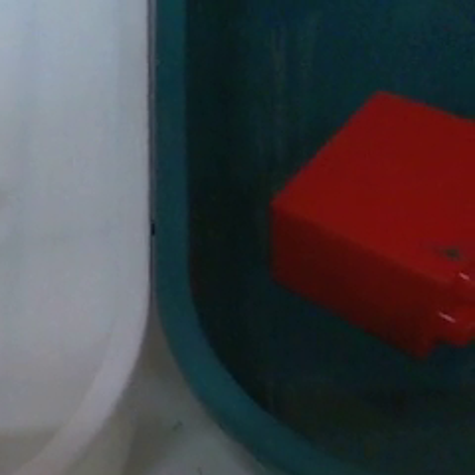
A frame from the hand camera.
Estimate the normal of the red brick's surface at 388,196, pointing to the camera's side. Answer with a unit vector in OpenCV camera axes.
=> x=-0.06, y=-0.56, z=-0.83
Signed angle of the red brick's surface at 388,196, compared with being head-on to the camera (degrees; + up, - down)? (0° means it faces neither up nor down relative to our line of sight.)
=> 35
